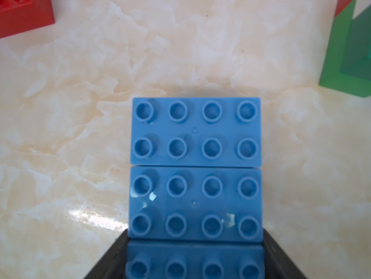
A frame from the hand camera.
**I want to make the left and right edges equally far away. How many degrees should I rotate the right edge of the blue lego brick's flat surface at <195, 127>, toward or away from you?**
Turn it away from me by 2 degrees.

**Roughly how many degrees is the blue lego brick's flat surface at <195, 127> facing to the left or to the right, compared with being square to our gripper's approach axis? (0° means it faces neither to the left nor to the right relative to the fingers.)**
Left by 2 degrees.

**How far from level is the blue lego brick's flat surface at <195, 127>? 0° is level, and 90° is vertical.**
1 degree.

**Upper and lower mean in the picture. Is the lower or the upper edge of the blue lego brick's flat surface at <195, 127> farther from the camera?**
Upper.

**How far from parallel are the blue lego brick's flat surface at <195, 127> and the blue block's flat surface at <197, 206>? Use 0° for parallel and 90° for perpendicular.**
1 degree.

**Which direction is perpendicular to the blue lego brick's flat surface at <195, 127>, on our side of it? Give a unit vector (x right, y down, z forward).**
x=-0.09, y=-0.11, z=-0.99

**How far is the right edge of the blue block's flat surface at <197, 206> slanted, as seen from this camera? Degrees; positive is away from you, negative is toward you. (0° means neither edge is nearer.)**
0

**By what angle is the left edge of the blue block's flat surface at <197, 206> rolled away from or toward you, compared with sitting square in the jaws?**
Away by 1 degree.

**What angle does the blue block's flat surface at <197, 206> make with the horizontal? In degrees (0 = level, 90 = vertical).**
1 degree.

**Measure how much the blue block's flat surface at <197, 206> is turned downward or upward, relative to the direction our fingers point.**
Up by 32 degrees.

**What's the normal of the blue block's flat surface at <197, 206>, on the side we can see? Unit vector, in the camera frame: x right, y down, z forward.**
x=-0.07, y=-0.10, z=-0.99

